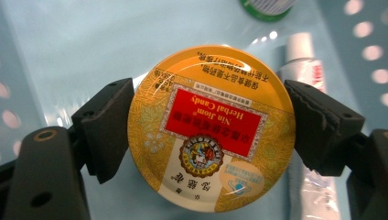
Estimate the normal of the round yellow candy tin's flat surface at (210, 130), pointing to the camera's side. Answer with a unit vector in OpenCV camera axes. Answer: [-0.01, 0.02, -1.00]
